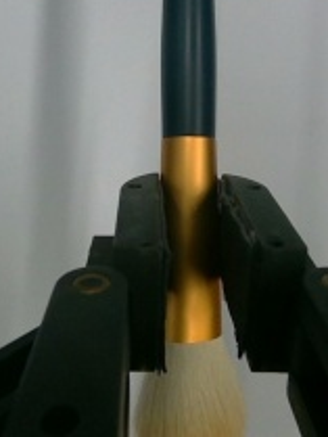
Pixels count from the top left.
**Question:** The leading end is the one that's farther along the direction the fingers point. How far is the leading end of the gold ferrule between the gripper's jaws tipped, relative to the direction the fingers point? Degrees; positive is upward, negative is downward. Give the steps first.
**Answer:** Ends: upper (189, 136); lower (194, 341)
Axis, lower to upper (right, down, forward): (-0.03, -0.99, -0.12)
Fingers: (-0.03, -0.38, 0.93)
Result: 75

